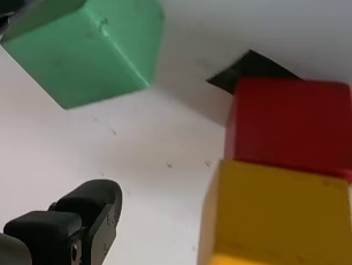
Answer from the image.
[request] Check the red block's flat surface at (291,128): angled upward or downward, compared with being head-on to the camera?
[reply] upward
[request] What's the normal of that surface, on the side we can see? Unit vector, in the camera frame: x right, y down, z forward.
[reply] x=0.06, y=-0.57, z=-0.82
